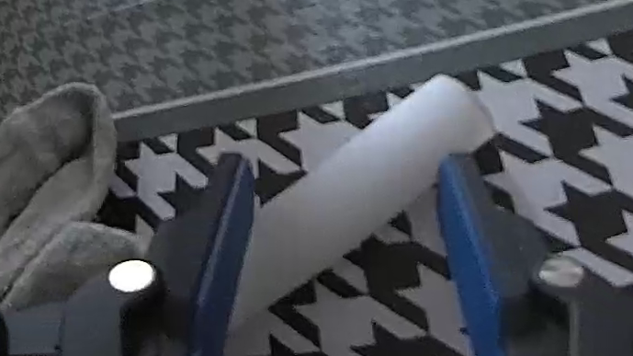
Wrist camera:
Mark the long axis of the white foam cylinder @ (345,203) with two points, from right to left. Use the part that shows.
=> (470,89) and (214,309)
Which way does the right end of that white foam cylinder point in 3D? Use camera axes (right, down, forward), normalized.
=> [0.76, -0.65, -0.02]
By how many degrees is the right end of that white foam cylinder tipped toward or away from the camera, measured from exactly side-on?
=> Toward the camera by 1°
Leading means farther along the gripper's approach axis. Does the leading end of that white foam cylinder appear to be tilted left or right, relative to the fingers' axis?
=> Right
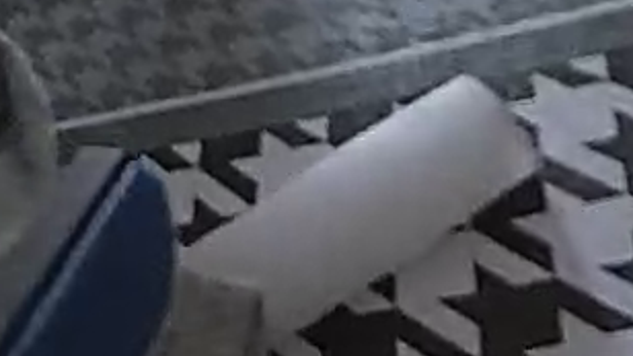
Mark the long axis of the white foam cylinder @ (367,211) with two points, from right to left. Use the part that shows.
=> (515,113) and (218,305)
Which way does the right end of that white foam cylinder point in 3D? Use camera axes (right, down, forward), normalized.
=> [0.83, -0.54, -0.10]
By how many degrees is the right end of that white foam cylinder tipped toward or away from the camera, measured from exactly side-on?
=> Toward the camera by 5°
